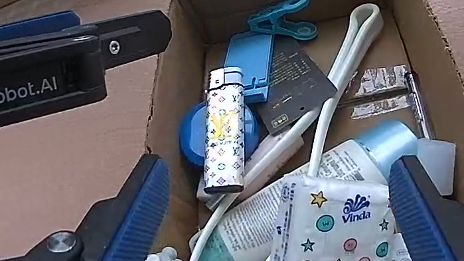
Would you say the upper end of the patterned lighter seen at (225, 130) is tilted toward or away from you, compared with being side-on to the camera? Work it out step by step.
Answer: Ends: upper (227, 66); lower (225, 195)
Axis, lower to upper (right, down, forward): (0.01, -0.88, 0.48)
Result: away from me
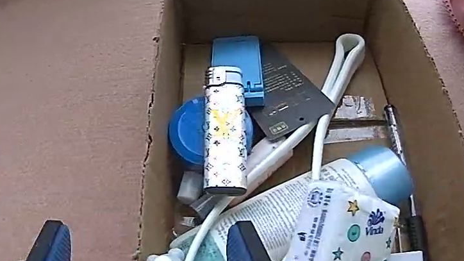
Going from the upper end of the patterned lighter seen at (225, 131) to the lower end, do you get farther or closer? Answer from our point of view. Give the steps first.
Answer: Ends: lower (223, 195); upper (226, 66)
Axis, upper to lower (right, down, forward): (-0.01, 0.85, -0.53)
Result: closer
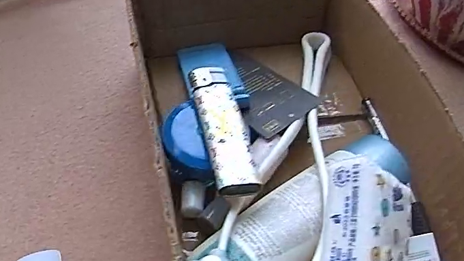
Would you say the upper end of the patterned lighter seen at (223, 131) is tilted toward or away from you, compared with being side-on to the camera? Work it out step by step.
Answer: Ends: upper (203, 66); lower (241, 196)
Axis, lower to upper (right, down, forward): (-0.23, -0.77, 0.60)
Result: away from me
